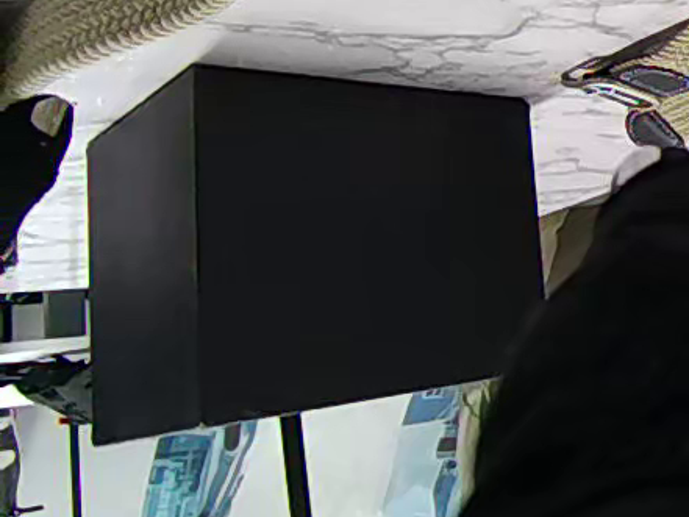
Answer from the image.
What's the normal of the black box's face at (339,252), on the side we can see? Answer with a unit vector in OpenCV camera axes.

(0.41, -0.12, -0.90)

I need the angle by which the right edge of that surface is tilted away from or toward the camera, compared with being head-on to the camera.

24° away from the camera

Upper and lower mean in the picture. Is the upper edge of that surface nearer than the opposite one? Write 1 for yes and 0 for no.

0

